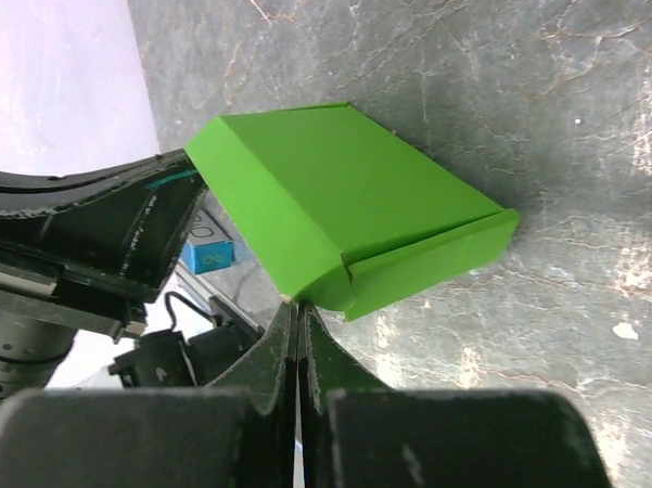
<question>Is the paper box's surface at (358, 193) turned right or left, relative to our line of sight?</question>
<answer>right</answer>
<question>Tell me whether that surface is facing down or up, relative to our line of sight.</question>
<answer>up</answer>
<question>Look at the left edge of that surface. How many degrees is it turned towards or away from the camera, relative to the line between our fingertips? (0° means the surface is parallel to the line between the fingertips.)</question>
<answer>8° towards the camera</answer>
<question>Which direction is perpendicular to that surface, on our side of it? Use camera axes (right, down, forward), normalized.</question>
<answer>(0.17, -0.79, -0.59)</answer>
